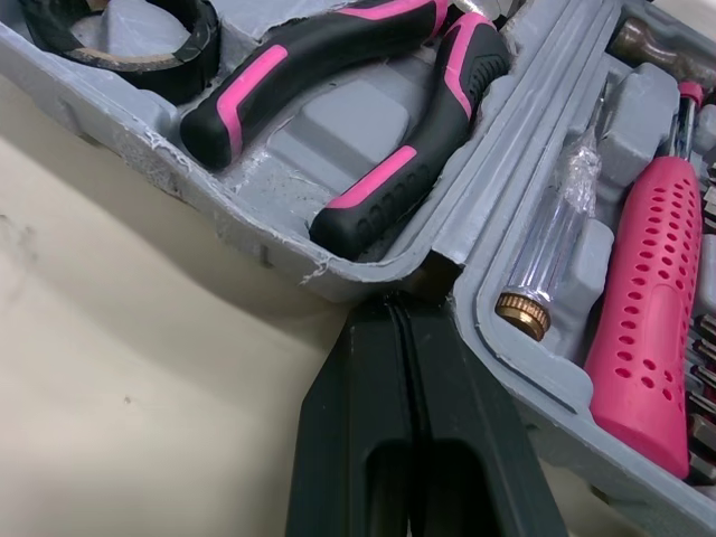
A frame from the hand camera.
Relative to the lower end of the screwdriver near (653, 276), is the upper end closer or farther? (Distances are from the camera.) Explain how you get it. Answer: Ends: upper (689, 82); lower (618, 458)
Axis, lower to upper (right, down, forward): [0.50, -0.67, 0.55]
Result: Farther.
